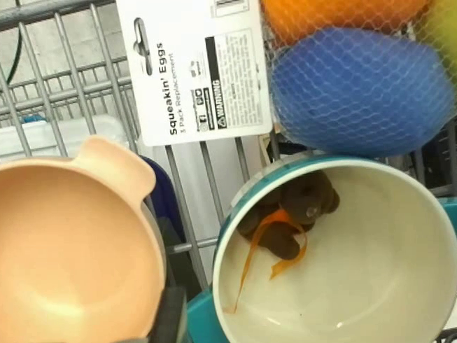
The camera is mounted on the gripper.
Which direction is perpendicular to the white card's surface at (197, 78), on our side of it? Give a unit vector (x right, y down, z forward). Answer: (-0.36, 0.18, -0.92)
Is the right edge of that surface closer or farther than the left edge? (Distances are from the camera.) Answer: closer
